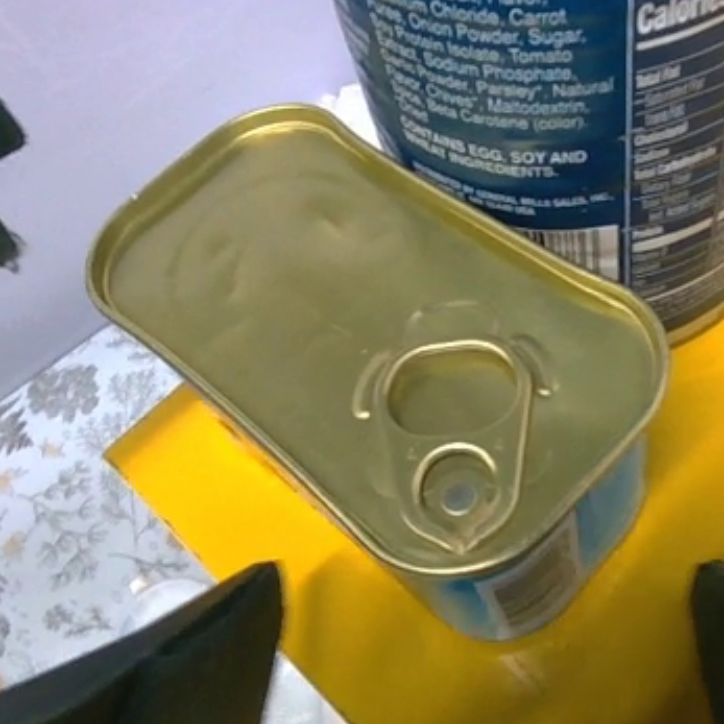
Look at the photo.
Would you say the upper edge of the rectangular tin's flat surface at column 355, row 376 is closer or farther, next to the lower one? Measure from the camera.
Farther
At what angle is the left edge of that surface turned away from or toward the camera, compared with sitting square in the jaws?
Away from the camera by 5°
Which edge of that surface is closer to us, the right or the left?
The right edge
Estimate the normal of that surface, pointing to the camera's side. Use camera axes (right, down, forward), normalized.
(-0.23, -0.56, -0.79)
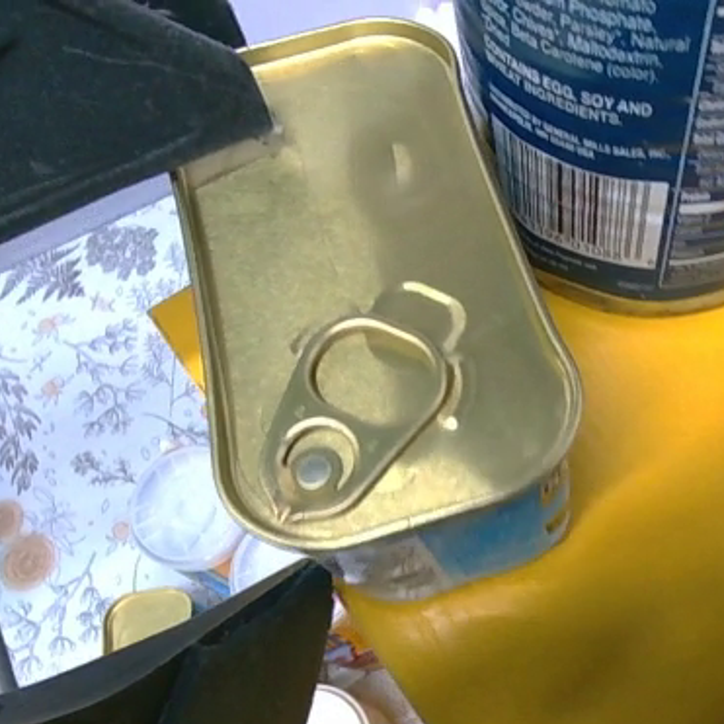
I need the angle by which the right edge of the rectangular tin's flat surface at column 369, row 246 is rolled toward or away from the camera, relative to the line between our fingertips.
0°
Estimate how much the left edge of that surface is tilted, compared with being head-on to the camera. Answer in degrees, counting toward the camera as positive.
-15
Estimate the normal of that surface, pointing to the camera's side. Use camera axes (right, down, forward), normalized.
(-0.23, -0.50, -0.83)
